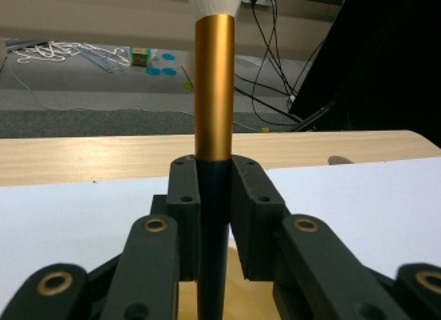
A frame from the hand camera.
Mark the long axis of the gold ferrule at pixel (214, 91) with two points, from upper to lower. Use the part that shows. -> (215, 15) and (213, 160)
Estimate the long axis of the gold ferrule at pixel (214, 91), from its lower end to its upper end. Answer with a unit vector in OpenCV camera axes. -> [0.02, -0.99, -0.17]
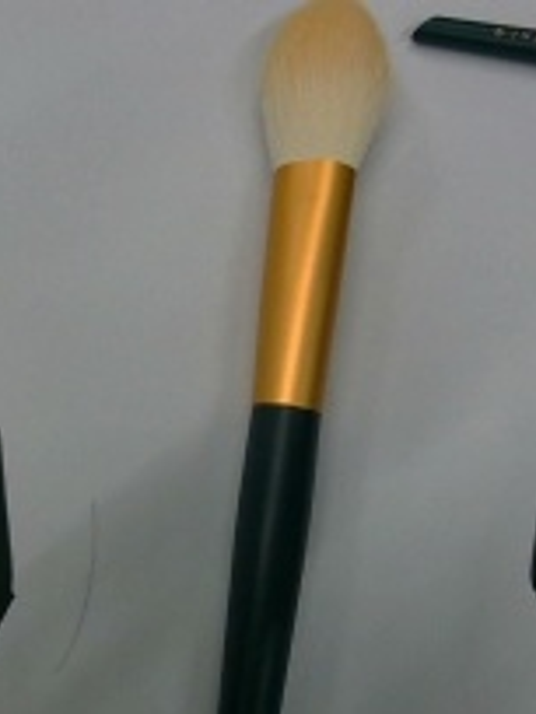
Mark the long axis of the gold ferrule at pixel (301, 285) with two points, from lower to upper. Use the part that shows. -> (287, 404) and (316, 160)
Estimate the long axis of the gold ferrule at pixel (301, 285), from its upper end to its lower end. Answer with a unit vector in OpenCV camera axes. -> [-0.12, 0.97, -0.19]
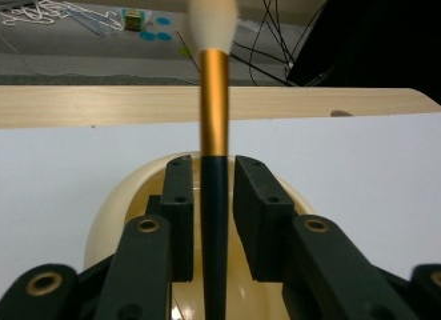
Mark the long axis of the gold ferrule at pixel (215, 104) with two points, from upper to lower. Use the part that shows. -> (214, 49) and (215, 155)
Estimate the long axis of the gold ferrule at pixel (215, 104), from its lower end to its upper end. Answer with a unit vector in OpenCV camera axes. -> [0.00, -1.00, -0.03]
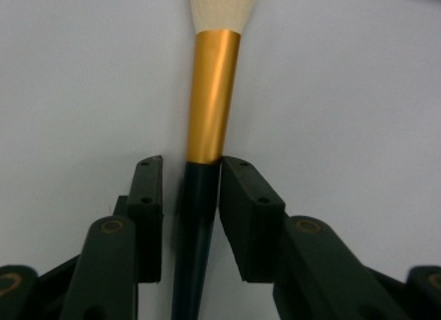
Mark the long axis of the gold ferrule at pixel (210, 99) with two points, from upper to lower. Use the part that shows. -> (217, 29) and (203, 163)
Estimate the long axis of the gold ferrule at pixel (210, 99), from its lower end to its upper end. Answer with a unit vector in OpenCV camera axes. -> [0.11, -0.99, -0.08]
